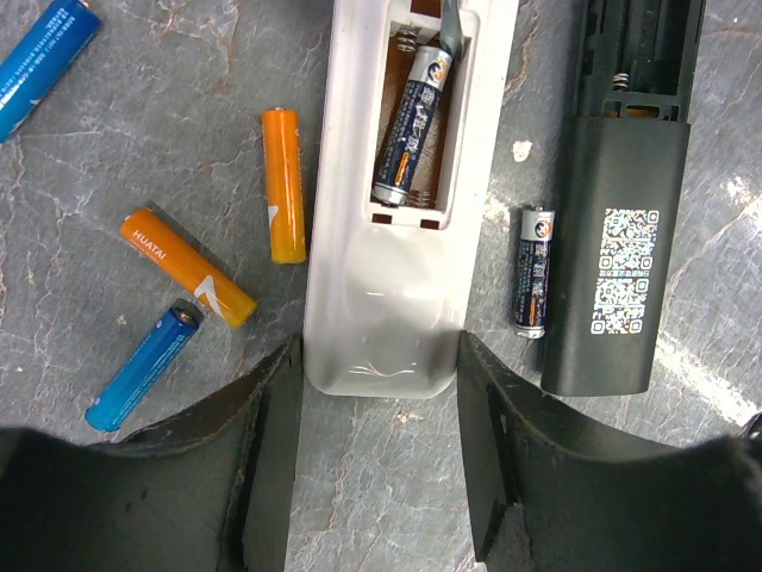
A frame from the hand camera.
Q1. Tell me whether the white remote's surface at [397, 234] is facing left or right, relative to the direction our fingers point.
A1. right

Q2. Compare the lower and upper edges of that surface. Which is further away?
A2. lower

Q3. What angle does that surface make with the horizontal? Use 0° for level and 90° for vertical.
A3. 3 degrees

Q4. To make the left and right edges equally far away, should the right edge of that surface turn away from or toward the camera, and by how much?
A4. turn it toward the camera by 9 degrees

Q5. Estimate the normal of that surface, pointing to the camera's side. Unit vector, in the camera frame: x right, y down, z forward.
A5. x=0.12, y=0.26, z=-0.96

